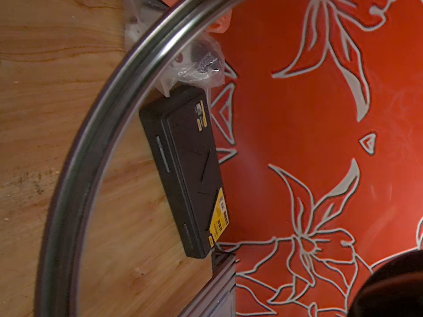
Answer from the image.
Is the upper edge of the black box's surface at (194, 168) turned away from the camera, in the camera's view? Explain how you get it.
Normal (right, down, forward): (0.86, 0.16, -0.48)
Result: no
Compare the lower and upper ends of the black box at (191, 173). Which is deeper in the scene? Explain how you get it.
Ends: upper (171, 85); lower (211, 255)
Axis, lower to upper (right, down, forward): (-0.12, -0.85, -0.50)
Result: lower
